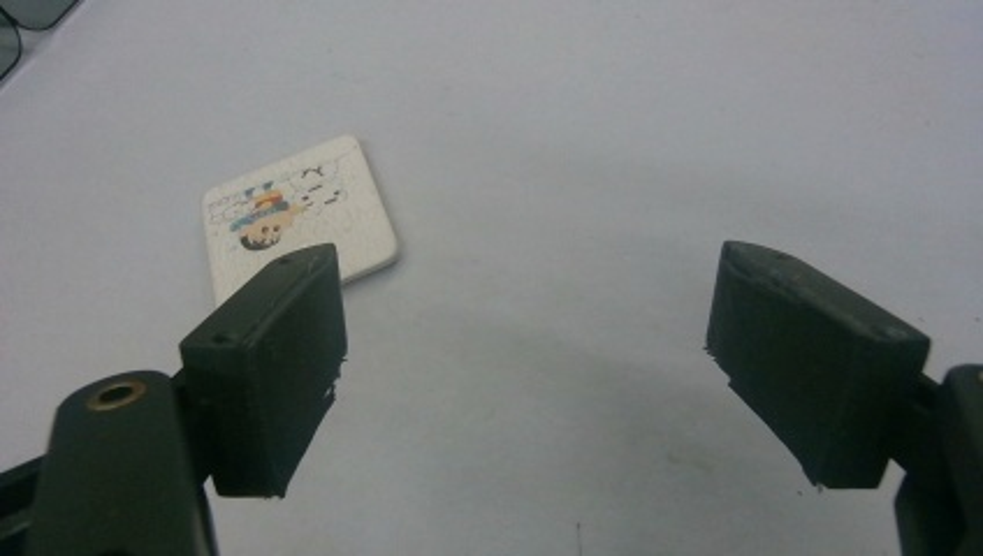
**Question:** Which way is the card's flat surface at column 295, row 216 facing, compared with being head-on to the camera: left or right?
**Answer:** Left

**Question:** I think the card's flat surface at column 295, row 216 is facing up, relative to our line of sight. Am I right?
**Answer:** Yes

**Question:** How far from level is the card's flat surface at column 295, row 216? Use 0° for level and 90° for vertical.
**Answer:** 1°

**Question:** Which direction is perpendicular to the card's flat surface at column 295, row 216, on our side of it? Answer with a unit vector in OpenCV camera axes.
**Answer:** (-0.13, -0.47, -0.88)

